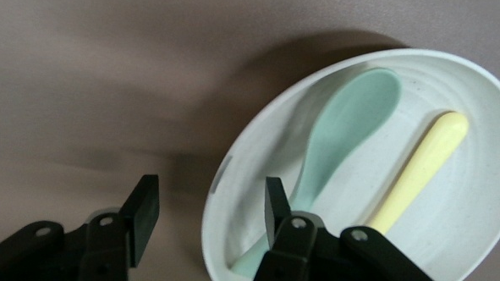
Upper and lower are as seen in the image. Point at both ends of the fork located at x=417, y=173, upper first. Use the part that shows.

x=461, y=114 and x=374, y=230

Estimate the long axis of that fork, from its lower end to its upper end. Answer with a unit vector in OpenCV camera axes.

x=0.49, y=-0.80, z=-0.34

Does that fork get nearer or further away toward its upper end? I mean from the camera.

nearer

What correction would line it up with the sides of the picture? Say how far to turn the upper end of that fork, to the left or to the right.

turn it to the left by 37°

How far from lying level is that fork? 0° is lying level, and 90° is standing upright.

1°

